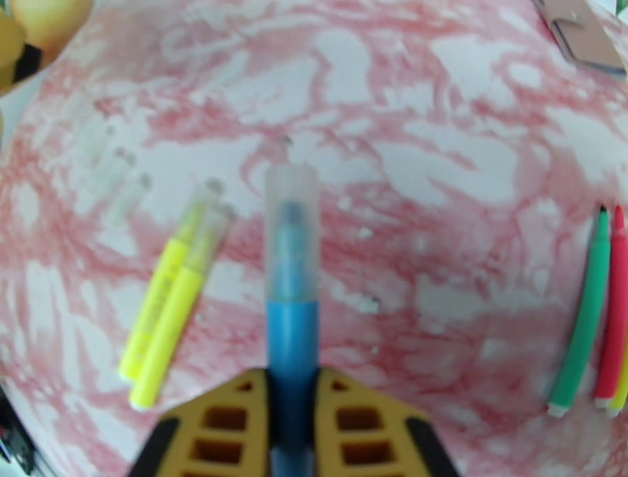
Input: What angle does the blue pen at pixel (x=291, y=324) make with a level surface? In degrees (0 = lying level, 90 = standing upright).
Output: 9°
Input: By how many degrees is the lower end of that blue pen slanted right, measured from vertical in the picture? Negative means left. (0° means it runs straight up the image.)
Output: 1
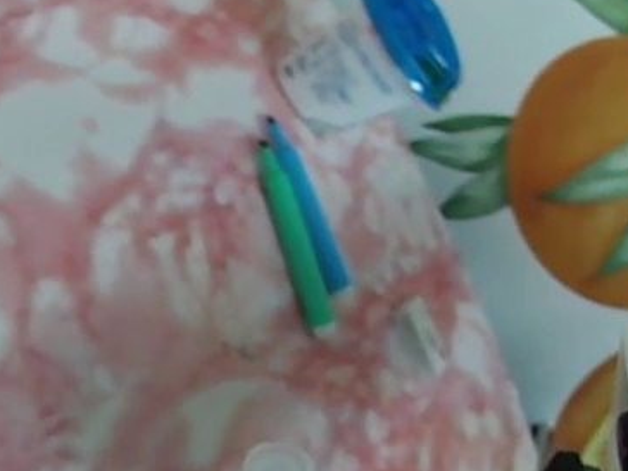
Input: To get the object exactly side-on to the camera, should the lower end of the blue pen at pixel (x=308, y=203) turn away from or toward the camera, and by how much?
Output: Turn it 7° away from the camera
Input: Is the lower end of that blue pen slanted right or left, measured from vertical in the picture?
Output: Right
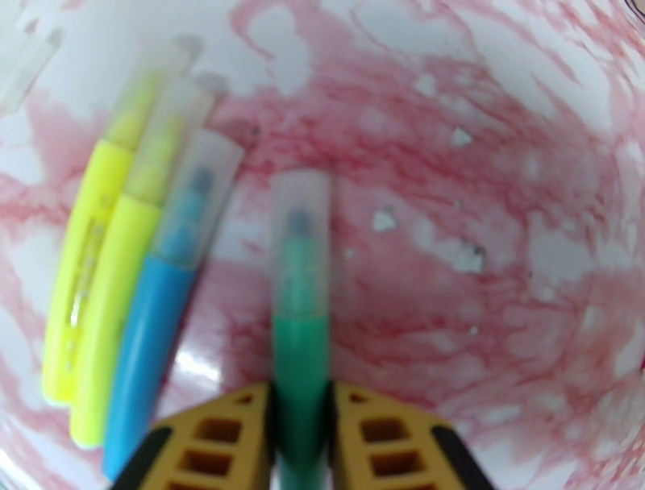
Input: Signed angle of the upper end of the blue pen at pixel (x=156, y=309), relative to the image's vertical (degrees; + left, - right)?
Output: -17
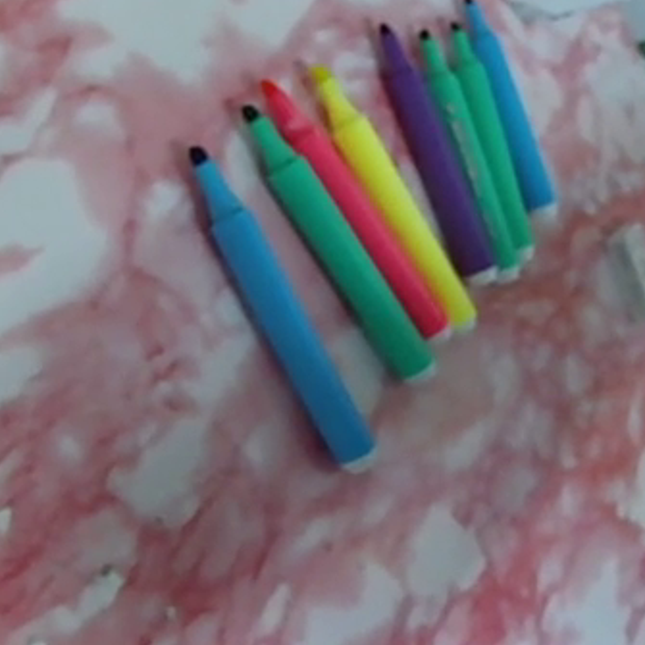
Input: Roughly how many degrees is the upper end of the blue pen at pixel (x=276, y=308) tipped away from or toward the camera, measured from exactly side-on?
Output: 9° toward
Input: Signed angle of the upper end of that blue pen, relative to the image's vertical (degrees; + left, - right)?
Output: 28
